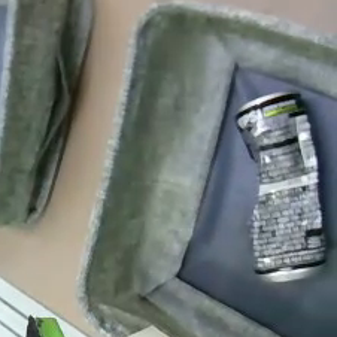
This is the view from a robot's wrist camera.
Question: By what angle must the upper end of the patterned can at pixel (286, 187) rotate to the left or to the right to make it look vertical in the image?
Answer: Turn it right by 6°.

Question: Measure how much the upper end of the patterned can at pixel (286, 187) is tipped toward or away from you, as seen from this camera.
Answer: Toward by 3°.

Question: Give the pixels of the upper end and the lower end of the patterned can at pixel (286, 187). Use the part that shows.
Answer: (272, 94) and (291, 280)

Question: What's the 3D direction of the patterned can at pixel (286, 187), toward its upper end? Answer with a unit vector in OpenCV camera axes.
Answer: (-0.13, -0.99, 0.01)

